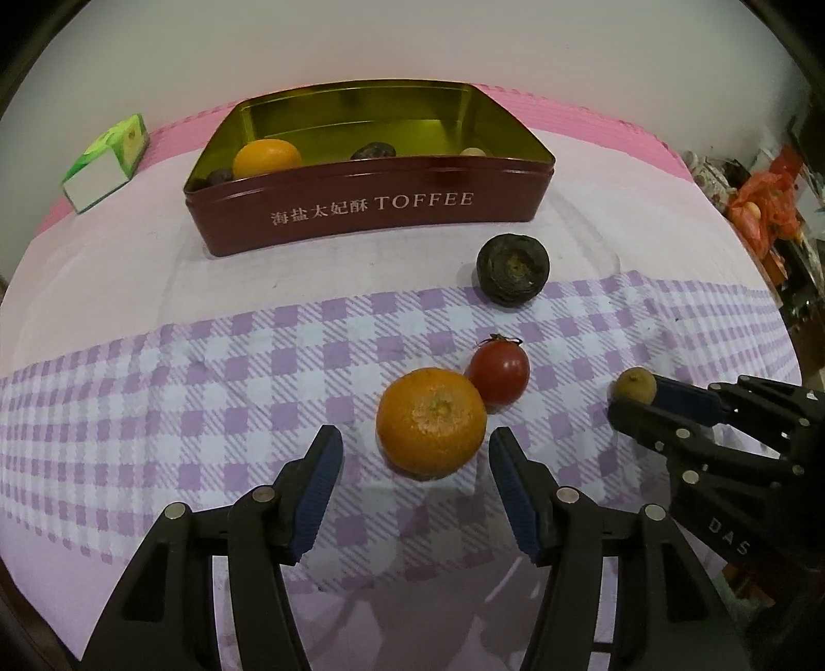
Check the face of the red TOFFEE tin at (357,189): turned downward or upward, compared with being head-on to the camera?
down

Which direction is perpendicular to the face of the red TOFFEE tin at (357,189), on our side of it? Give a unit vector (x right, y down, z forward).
x=0.21, y=0.84, z=-0.49

